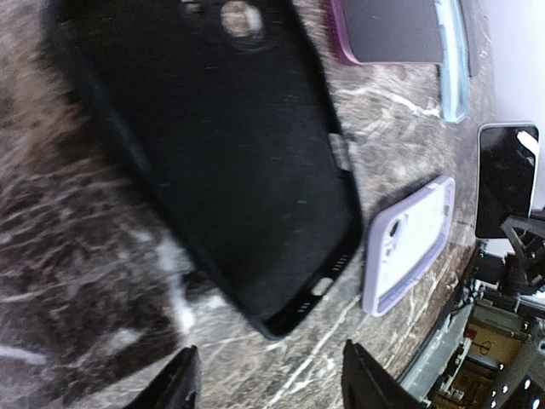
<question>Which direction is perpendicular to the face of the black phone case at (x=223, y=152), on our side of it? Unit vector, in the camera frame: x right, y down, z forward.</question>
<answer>[0.64, 0.20, -0.74]</answer>
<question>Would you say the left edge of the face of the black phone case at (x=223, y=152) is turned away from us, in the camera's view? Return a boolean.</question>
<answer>false</answer>
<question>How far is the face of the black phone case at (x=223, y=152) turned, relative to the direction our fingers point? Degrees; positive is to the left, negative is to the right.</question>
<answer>-39</answer>
